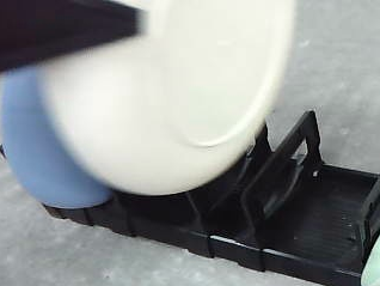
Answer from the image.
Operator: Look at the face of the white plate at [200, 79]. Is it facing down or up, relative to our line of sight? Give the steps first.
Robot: Normal (right, down, forward): x=0.61, y=0.29, z=-0.73
Result: Down
